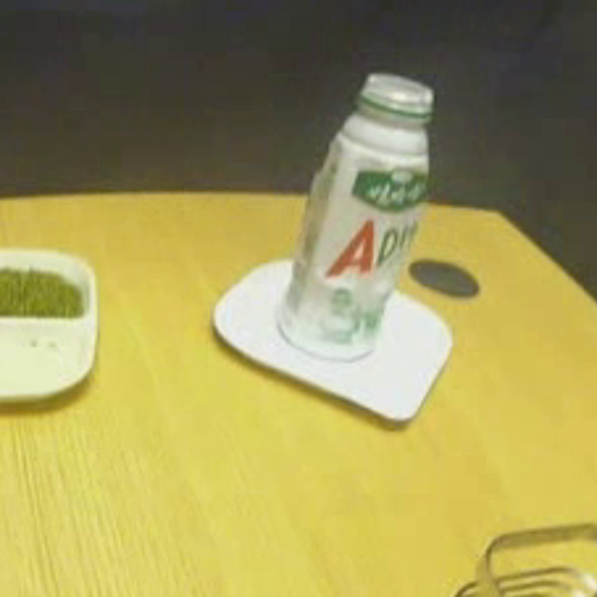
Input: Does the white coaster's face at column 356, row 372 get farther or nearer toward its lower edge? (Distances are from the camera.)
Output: Nearer
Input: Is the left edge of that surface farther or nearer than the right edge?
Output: Nearer
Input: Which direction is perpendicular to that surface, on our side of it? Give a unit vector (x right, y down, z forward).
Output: (0.24, -0.83, -0.51)
